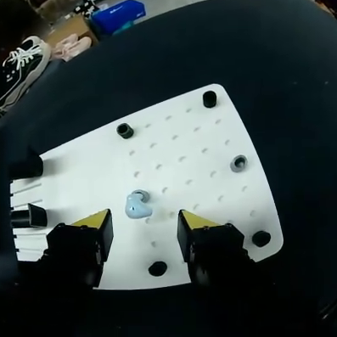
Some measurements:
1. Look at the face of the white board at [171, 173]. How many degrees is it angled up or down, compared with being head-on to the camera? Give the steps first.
Normal (right, down, forward): (-0.20, -0.20, -0.96)
Result: Up by 10 degrees
